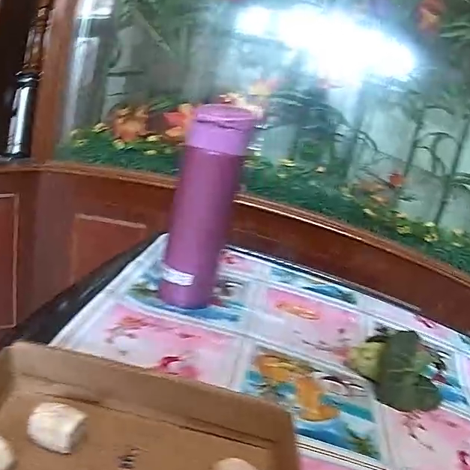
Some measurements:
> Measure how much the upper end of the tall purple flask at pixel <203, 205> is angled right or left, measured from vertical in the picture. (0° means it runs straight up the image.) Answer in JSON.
{"direction": "right", "degrees": 12}
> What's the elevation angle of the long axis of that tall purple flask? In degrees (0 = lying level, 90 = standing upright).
89 deg.
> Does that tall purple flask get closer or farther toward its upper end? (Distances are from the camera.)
Closer.
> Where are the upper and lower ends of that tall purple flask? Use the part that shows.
<225, 104> and <182, 307>
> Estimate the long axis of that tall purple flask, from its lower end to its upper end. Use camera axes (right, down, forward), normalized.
[0.23, -0.94, -0.25]
